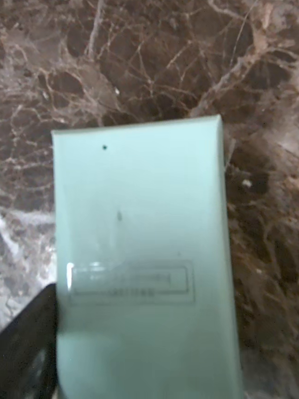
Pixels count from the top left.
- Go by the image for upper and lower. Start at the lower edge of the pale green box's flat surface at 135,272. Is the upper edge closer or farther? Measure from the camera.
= Closer.
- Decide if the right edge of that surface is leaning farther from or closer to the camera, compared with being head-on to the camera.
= Closer.
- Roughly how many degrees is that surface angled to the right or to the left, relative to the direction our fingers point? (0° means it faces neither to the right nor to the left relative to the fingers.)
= Left by 8 degrees.
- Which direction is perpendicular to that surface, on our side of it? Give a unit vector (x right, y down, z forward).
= [-0.23, 0.09, -0.97]
